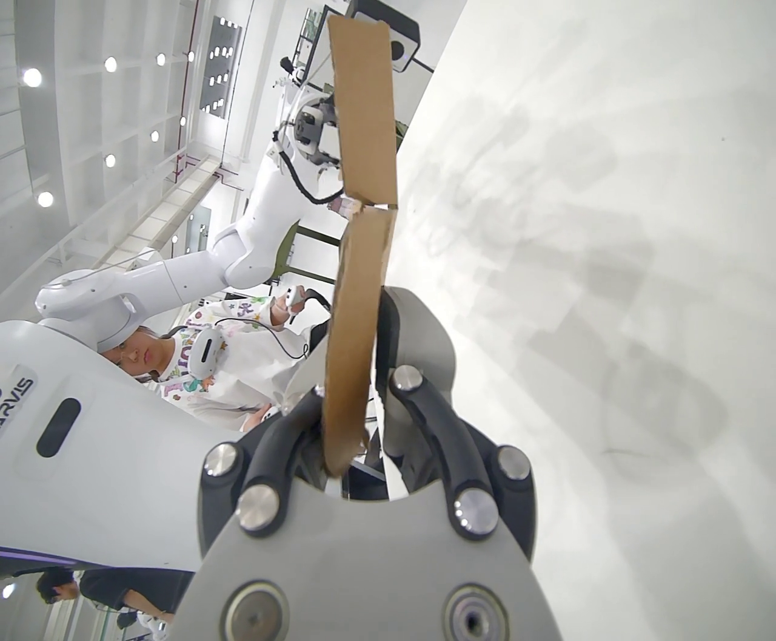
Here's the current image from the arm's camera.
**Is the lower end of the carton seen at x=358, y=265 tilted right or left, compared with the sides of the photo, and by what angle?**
Left by 5°

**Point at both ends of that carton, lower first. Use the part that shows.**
x=342, y=475 and x=381, y=21

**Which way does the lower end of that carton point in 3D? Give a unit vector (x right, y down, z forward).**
x=-0.08, y=1.00, z=0.04

